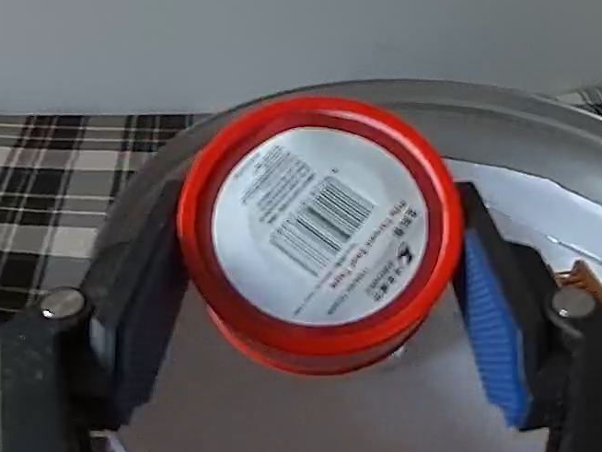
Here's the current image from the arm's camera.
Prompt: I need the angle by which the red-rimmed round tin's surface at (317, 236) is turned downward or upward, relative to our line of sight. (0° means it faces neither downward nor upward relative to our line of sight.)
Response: 17 degrees up

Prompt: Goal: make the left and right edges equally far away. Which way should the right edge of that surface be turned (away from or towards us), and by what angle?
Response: 0 degrees

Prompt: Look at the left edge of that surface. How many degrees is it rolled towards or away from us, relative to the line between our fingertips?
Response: 1 degree away

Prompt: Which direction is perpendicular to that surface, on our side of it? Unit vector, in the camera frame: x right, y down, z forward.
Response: x=-0.02, y=-0.32, z=-0.95

